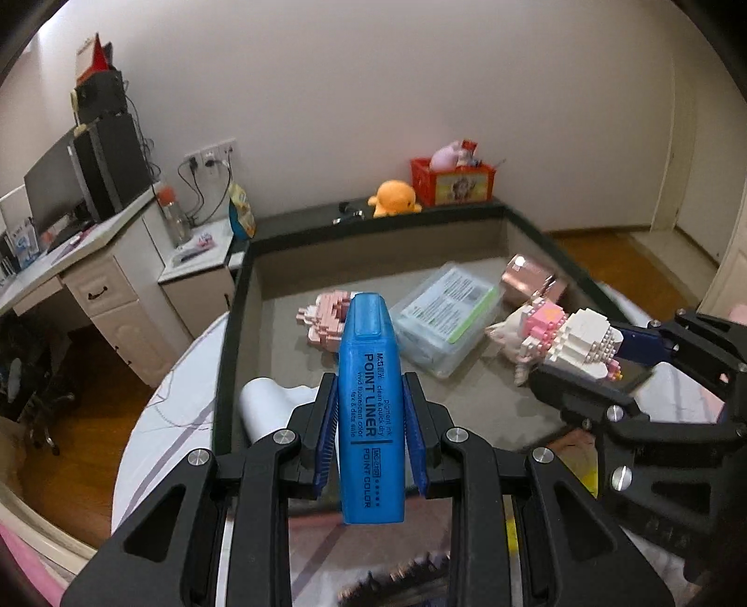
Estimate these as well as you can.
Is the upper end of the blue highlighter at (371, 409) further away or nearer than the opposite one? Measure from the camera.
Further away

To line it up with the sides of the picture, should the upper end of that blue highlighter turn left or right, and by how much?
Turn it right by 3 degrees

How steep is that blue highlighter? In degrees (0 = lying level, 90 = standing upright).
11 degrees

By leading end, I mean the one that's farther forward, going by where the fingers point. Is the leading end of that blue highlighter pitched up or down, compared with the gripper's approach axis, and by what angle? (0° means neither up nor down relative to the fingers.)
Up by 40 degrees

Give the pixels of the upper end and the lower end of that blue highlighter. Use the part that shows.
(365, 292) and (376, 523)

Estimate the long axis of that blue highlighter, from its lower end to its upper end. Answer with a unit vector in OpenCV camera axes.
[-0.05, -0.82, 0.57]

